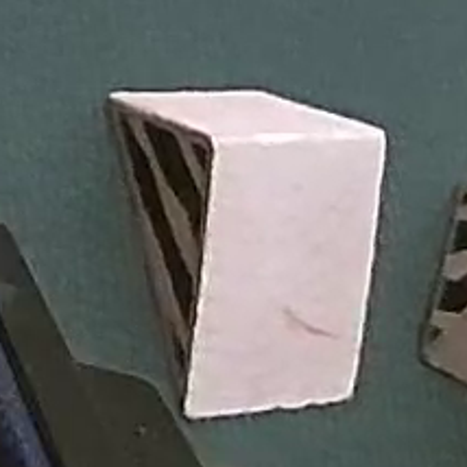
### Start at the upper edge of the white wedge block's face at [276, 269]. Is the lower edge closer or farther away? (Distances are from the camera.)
Farther away

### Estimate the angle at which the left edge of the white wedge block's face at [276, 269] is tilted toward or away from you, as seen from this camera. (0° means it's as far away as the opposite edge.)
Toward by 30 deg

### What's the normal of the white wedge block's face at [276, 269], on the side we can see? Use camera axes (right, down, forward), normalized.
[0.45, 0.24, -0.86]

